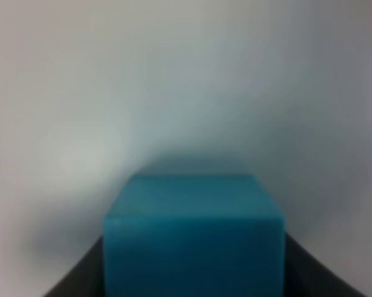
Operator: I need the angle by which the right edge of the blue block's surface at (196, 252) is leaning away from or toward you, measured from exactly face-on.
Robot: 4° away.
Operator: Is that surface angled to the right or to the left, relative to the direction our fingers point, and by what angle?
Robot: 1° left.
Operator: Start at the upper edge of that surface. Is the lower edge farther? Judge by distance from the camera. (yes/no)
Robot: Yes.
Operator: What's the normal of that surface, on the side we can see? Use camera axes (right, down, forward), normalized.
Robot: x=0.04, y=0.17, z=-0.99
